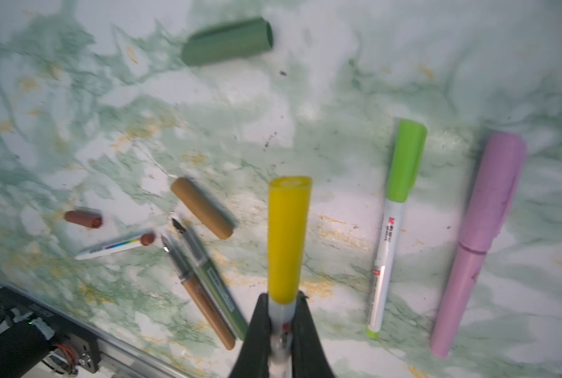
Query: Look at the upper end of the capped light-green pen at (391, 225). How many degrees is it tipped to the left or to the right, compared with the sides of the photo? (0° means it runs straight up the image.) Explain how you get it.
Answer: Ends: upper (412, 119); lower (369, 337)
Result: Right by 11°.
